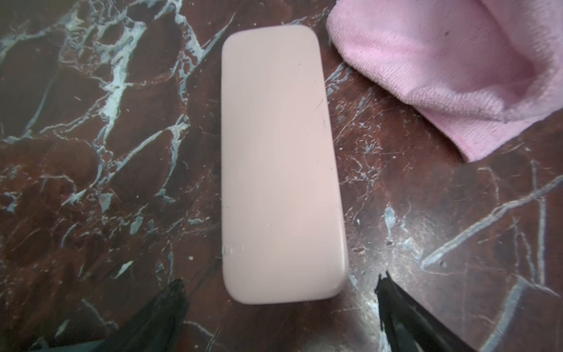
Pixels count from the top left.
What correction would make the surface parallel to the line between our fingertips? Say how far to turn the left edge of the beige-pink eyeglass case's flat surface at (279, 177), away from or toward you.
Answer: turn it 4° toward me
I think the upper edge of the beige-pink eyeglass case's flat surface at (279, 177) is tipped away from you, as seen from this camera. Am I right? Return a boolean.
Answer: true
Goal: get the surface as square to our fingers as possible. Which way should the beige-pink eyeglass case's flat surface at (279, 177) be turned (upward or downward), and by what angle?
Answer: turn it 41° down
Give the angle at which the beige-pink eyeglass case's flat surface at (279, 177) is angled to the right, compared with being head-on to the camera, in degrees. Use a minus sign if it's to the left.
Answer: -4
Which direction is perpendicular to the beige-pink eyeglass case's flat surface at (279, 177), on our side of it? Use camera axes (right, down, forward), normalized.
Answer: [-0.06, -0.23, -0.97]
